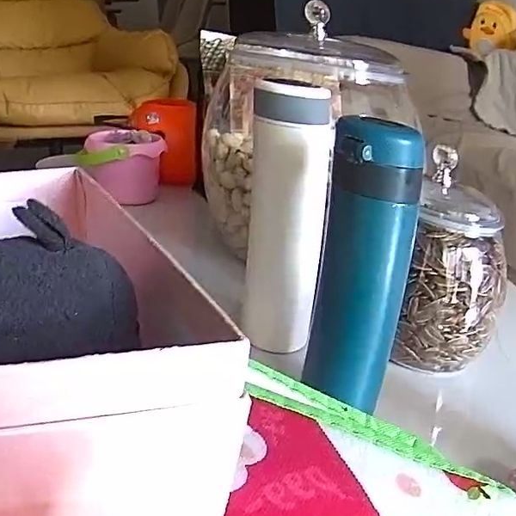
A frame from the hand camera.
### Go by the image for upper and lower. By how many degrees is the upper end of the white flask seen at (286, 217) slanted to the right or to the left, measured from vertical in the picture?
Right by 5°

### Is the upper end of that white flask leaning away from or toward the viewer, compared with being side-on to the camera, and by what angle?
Toward by 17°

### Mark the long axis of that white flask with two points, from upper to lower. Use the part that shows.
(293, 81) and (267, 353)

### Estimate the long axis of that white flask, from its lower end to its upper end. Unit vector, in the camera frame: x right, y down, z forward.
x=0.13, y=-0.93, z=-0.35

